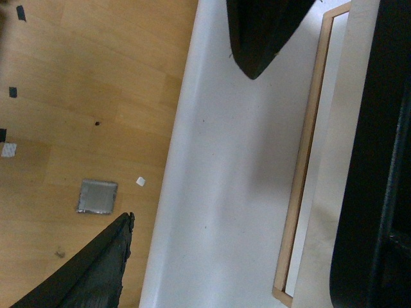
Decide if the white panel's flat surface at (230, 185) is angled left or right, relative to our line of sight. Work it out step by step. Normal (right, down, forward): x=0.52, y=0.04, z=-0.86
Result: Right.
